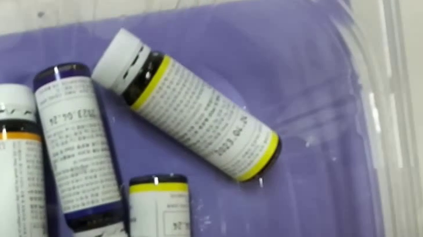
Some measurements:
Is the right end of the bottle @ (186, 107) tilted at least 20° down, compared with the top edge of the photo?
yes

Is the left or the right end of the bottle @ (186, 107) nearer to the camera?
the left end

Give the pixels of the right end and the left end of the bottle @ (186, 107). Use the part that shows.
(268, 169) and (107, 47)

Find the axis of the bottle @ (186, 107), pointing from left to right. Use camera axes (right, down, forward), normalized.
[0.75, 0.59, 0.28]

